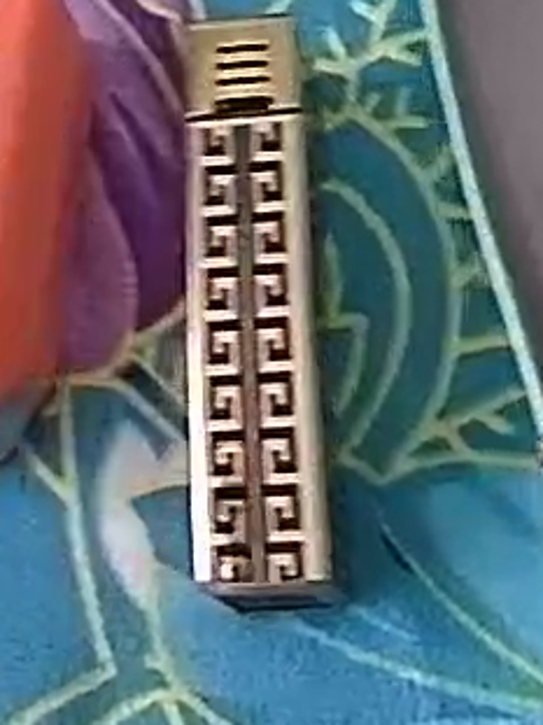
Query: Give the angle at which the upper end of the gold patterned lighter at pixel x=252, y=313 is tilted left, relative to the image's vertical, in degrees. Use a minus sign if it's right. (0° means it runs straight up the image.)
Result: 0
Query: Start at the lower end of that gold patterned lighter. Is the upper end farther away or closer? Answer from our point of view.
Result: Farther away
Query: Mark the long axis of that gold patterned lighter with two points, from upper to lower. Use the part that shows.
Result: x=253, y=15 and x=257, y=609
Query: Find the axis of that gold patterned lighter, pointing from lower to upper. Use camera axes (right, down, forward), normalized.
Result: x=-0.01, y=-0.96, z=0.29
